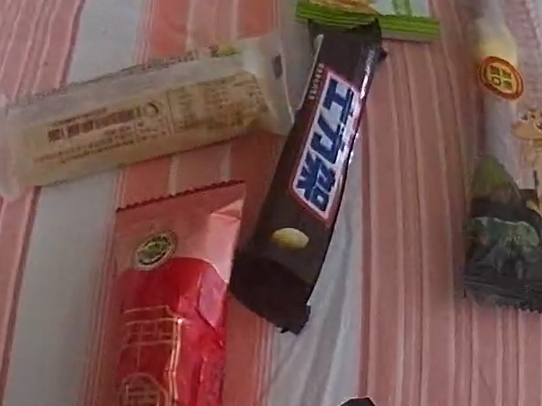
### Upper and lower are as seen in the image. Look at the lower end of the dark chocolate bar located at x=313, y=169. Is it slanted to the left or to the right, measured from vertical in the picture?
Left.

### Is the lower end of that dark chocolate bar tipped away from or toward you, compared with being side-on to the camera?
Toward.

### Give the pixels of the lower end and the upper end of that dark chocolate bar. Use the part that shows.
x=259, y=320 and x=358, y=16

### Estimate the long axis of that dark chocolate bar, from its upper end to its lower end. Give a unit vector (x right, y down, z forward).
[-0.33, 0.87, -0.37]

